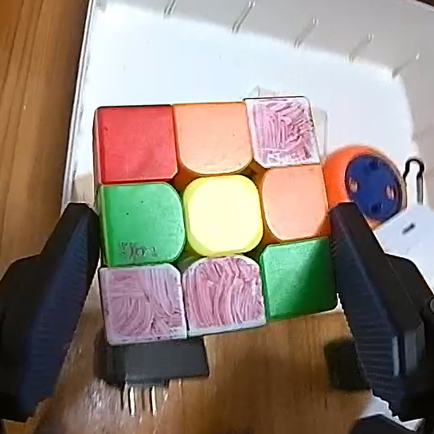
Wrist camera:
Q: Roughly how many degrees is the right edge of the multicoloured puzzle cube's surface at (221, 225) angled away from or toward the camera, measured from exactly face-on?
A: 11 deg away from the camera.
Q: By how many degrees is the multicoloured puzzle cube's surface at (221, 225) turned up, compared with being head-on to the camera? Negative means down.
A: 0
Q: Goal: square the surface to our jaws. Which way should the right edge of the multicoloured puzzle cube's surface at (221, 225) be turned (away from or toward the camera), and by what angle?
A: Turn it 8 deg toward the camera.
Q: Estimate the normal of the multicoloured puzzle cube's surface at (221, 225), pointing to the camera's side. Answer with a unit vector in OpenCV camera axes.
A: (0.18, -0.02, -0.98)
